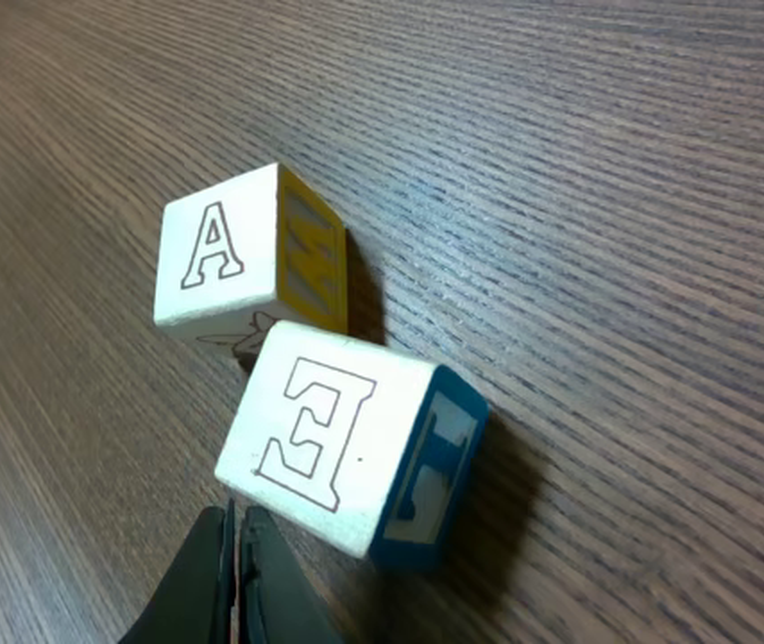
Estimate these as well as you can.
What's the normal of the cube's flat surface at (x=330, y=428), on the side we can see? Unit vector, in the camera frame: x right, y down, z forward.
(-0.39, -0.31, -0.87)
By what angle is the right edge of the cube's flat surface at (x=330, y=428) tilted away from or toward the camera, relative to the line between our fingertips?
Toward the camera by 36 degrees
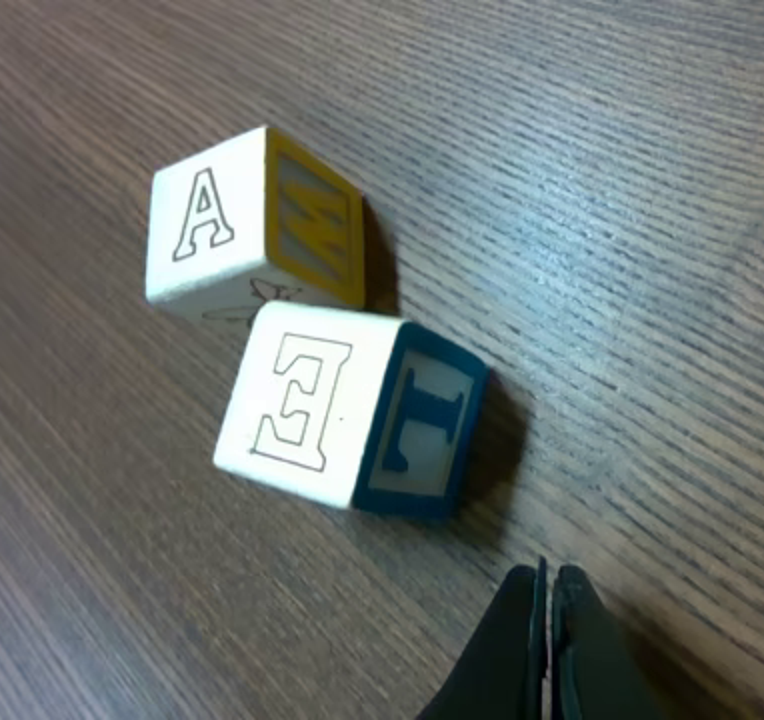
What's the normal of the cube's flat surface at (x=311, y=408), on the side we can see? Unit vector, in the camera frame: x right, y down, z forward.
(-0.58, -0.22, -0.79)
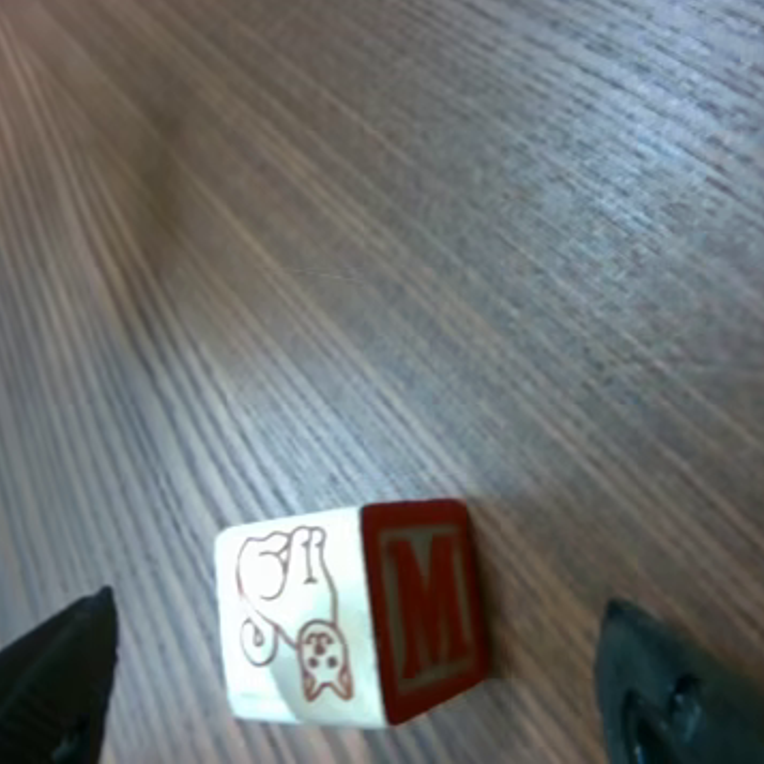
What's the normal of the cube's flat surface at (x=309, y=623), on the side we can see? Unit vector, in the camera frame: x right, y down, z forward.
(-0.56, -0.11, -0.82)
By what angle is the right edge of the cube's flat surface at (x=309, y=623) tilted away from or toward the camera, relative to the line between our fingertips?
Toward the camera by 36 degrees
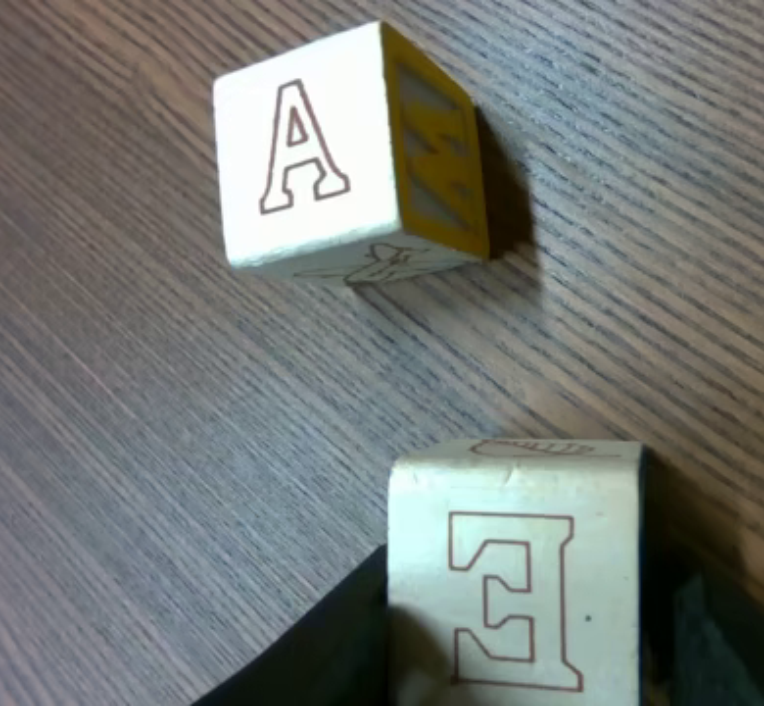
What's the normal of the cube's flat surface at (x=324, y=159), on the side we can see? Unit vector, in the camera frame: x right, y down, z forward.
(-0.55, -0.02, -0.84)
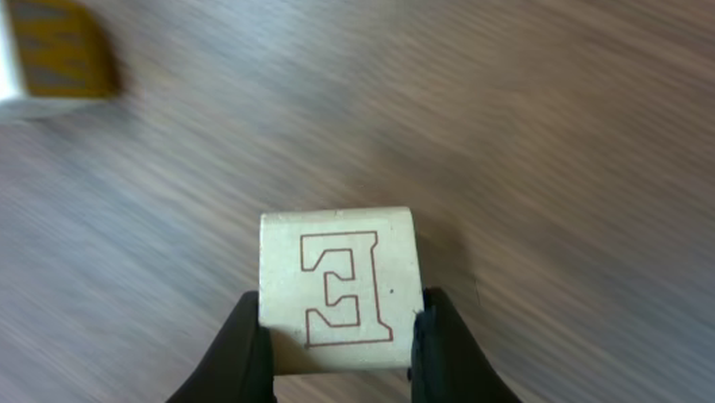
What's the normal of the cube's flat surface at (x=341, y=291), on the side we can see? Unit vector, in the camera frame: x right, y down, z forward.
(-0.02, -0.25, -0.97)
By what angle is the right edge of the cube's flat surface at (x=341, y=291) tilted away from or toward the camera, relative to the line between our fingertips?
Toward the camera by 3 degrees
